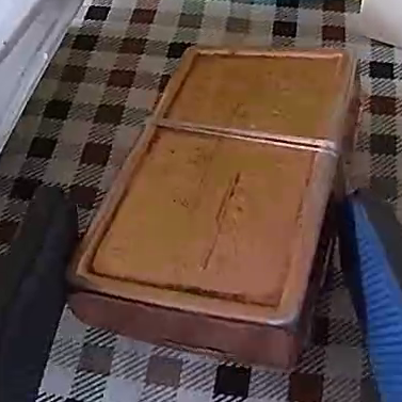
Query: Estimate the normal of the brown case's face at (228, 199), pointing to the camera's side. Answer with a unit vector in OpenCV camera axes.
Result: (-0.09, -0.64, -0.76)
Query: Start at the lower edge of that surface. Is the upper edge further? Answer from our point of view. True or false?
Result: true
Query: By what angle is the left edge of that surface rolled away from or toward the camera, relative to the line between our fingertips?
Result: 5° away
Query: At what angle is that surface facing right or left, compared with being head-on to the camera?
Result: 5° left
